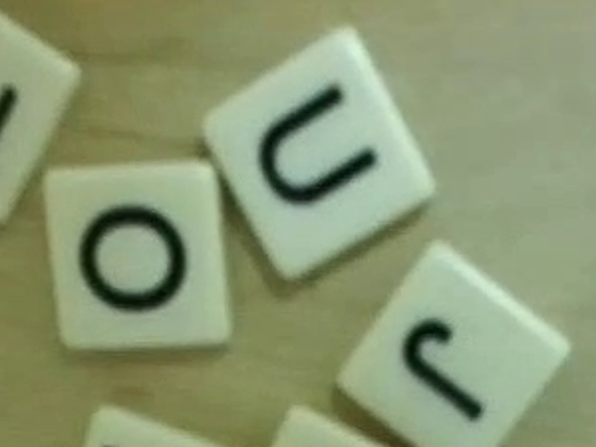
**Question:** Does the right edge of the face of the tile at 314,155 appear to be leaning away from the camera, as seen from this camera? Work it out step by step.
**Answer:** Normal (right, down, forward): x=-0.18, y=-0.03, z=-0.98
Result: No

